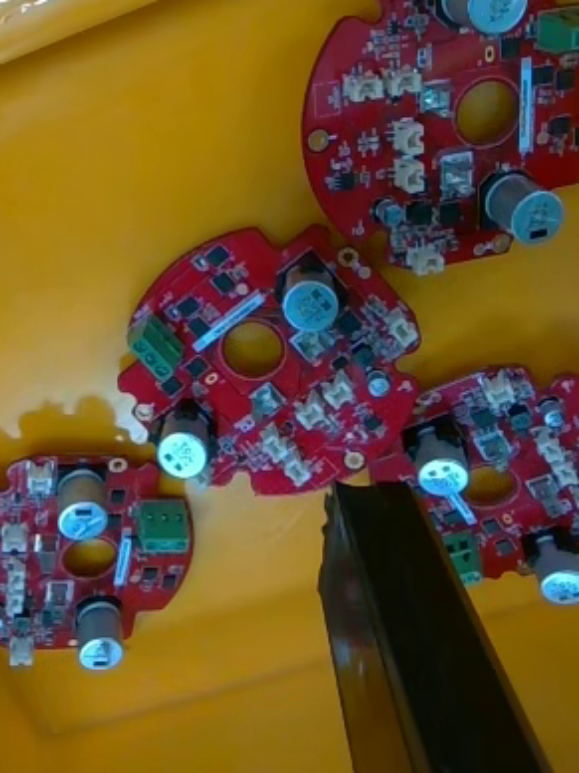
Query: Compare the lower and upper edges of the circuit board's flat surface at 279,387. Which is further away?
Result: The lower edge
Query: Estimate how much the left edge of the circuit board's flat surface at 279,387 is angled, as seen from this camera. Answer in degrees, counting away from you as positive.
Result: -1
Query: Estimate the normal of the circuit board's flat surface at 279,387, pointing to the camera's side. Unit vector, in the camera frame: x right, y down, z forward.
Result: (0.02, 0.50, -0.86)
